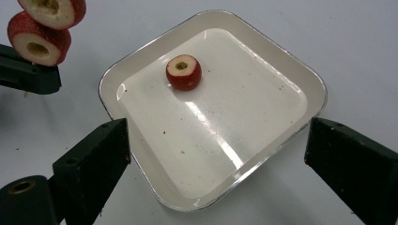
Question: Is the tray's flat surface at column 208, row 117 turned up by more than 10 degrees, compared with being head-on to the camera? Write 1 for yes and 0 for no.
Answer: 1

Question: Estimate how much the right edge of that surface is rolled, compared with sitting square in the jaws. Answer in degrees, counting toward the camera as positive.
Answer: 8

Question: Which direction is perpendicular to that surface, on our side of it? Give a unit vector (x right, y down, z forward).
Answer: (-0.13, -0.46, -0.88)

